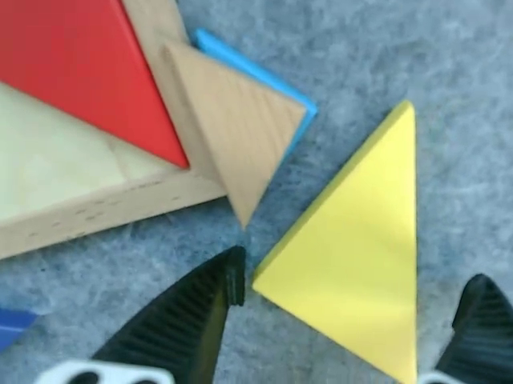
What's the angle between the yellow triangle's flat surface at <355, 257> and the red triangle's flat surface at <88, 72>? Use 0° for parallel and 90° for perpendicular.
1°.

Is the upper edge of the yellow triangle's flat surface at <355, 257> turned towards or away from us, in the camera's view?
Towards.

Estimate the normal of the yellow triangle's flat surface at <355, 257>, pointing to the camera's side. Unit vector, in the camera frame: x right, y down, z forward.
x=-0.06, y=0.37, z=-0.93

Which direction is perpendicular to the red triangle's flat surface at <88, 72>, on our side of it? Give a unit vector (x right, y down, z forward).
x=-0.04, y=0.37, z=-0.93

